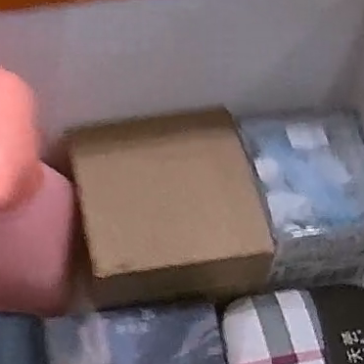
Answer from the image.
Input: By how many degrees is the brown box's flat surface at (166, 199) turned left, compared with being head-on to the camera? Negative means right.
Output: -6
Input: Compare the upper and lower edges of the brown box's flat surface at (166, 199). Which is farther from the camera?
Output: the upper edge
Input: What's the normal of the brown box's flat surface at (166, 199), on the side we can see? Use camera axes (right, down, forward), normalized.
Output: [0.11, -0.48, -0.87]
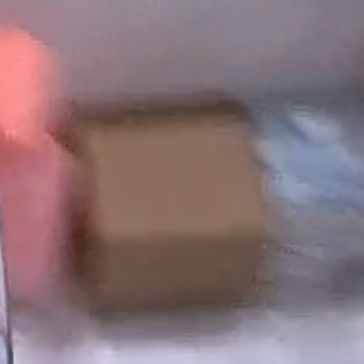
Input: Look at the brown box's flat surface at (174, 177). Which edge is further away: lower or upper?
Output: the upper edge
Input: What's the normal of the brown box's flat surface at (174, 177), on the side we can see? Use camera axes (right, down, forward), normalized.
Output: [0.12, -0.56, -0.82]
